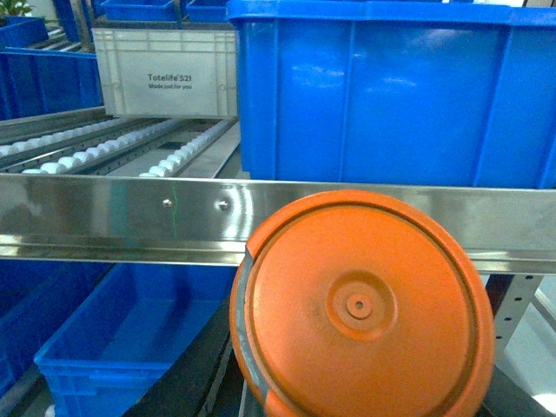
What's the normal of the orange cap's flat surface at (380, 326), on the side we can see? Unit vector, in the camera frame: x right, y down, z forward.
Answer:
x=-0.06, y=-0.15, z=-0.99
